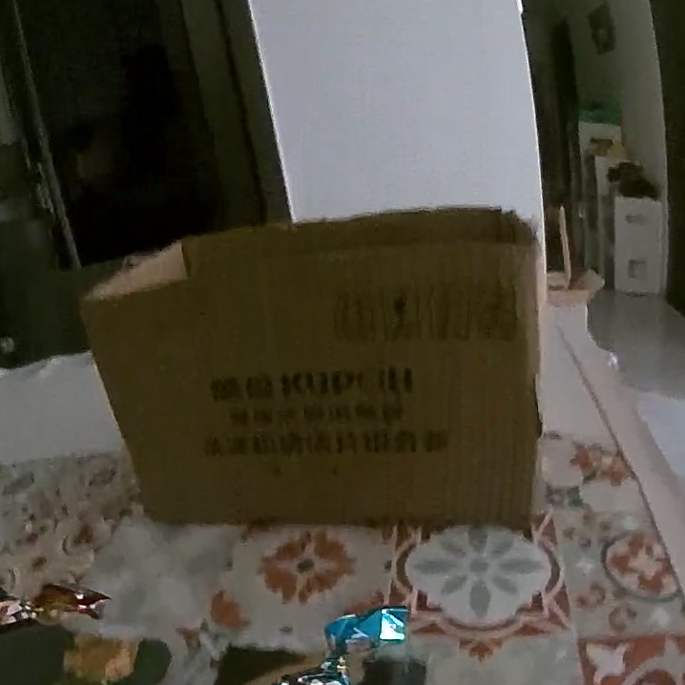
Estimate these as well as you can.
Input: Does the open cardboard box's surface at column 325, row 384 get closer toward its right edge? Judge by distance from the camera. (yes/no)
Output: Yes
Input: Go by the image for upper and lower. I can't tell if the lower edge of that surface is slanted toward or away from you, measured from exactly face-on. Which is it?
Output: Away
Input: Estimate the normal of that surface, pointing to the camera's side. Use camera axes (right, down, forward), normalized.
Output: [-0.17, 0.37, -0.91]
